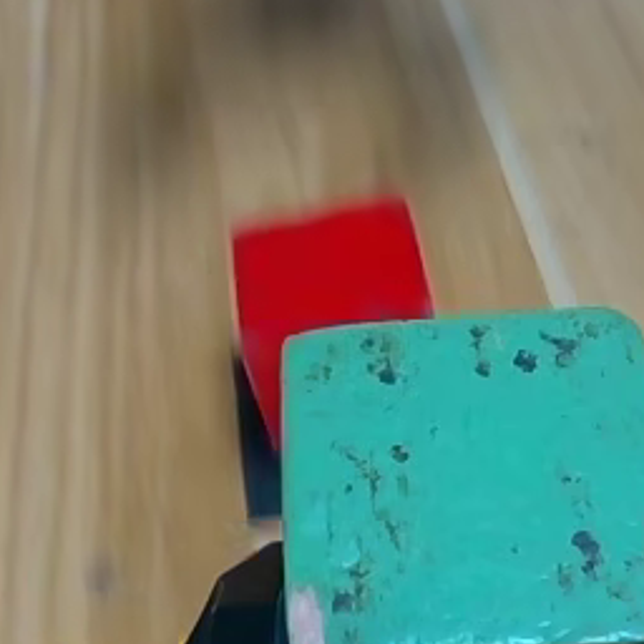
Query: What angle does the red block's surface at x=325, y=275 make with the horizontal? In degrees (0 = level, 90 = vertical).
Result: 1°
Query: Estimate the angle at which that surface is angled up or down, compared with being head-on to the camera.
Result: 47° up
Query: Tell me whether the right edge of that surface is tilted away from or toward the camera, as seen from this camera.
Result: toward the camera
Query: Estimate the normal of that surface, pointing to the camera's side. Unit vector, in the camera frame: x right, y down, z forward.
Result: x=-0.16, y=-0.69, z=-0.71
